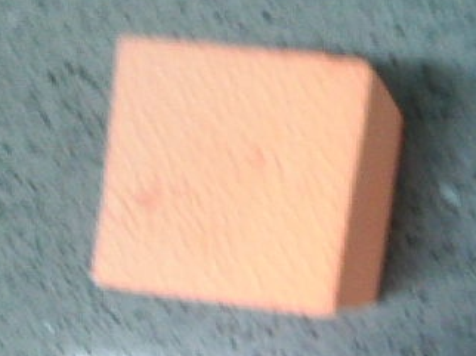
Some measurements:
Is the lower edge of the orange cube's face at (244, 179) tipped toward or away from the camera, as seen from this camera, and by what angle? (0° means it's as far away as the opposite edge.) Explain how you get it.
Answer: Normal (right, down, forward): x=-0.32, y=-0.14, z=-0.94
Result: toward the camera by 9°
